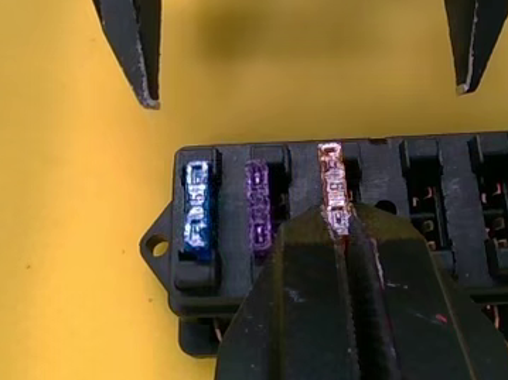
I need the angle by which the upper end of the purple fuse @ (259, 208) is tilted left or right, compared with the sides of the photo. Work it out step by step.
Ends: upper (256, 160); lower (263, 257)
Result: 4 deg left

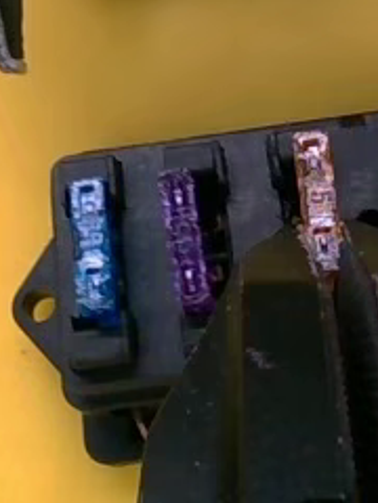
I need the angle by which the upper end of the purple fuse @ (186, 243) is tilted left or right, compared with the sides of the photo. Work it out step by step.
Ends: upper (172, 170); lower (200, 318)
Result: 11 deg left

